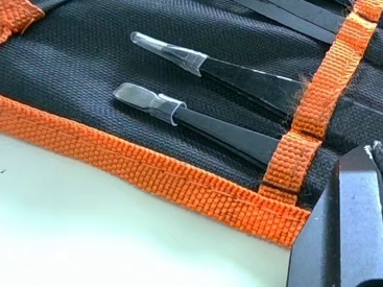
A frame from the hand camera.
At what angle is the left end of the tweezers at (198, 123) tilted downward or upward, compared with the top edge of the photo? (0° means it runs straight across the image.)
up by 23 degrees

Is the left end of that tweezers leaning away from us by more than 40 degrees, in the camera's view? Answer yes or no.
no

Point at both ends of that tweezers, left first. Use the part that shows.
(115, 88) and (272, 155)

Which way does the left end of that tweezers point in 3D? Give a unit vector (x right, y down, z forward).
(-0.83, -0.39, 0.39)

